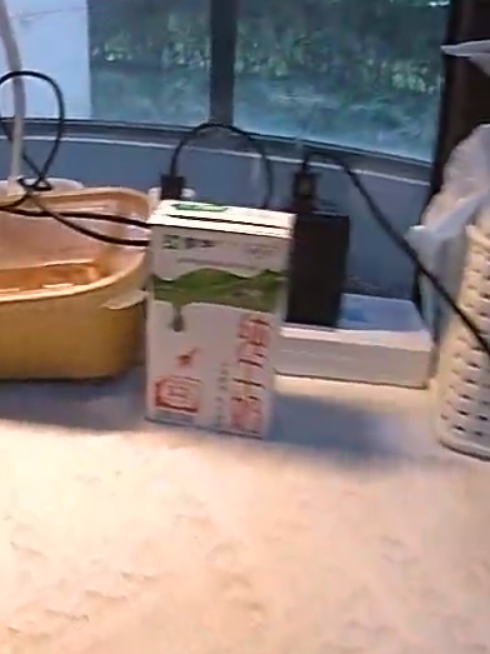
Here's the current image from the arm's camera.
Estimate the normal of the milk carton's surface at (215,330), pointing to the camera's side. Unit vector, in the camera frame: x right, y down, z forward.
[-0.11, 0.37, -0.92]

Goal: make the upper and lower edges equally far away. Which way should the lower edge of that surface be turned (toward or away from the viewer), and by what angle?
Turn it toward the viewer by 22 degrees.

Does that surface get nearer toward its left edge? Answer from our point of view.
No.

